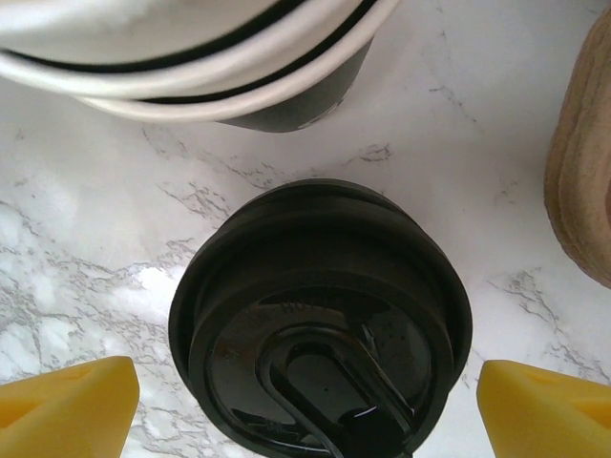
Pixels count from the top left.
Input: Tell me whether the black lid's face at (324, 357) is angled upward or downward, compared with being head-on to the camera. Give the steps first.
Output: Normal (right, down, forward): [-0.02, 0.32, -0.95]
Result: downward
